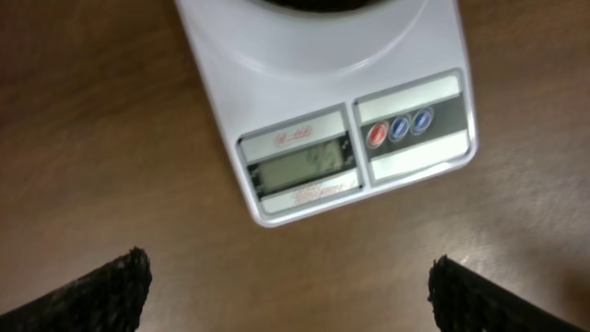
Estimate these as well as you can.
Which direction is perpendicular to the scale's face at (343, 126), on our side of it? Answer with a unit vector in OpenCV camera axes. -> [0.07, 0.24, -0.97]
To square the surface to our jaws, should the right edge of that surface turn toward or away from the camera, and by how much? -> Turn it toward the camera by 4 degrees.
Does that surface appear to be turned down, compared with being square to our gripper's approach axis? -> No.
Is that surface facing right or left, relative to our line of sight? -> Right.
